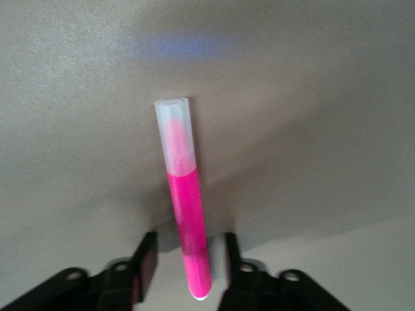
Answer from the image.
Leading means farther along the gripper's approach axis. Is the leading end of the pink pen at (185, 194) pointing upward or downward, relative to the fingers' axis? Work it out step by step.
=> Ends: lower (201, 299); upper (170, 98)
Axis, upper to lower (right, down, forward): x=0.10, y=0.92, z=0.38
Fingers: x=0.00, y=-0.11, z=0.99
Result: Downward.
